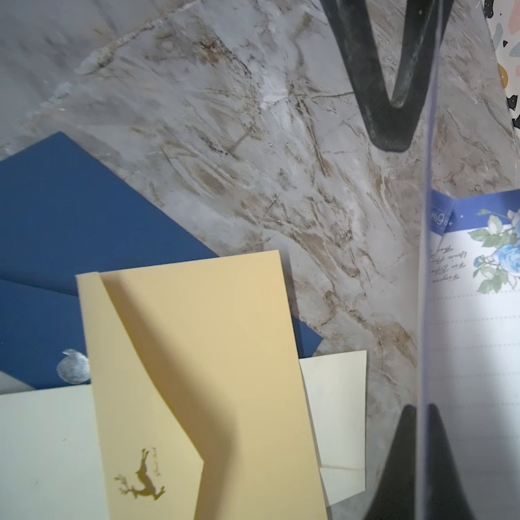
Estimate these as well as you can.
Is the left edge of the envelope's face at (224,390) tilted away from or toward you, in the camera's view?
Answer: Toward.
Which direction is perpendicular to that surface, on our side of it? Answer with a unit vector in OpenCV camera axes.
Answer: (0.23, -0.18, -0.96)
